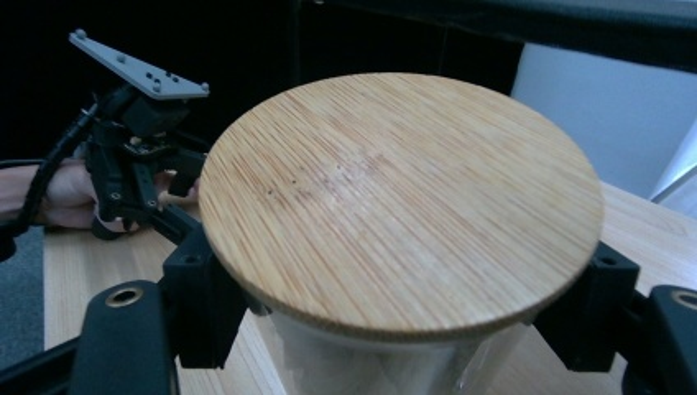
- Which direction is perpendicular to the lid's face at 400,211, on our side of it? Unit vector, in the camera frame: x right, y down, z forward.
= [-0.01, -0.73, -0.68]
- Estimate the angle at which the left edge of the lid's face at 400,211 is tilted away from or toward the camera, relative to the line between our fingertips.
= Away by 1 degree
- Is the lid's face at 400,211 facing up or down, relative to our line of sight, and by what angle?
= Up by 45 degrees
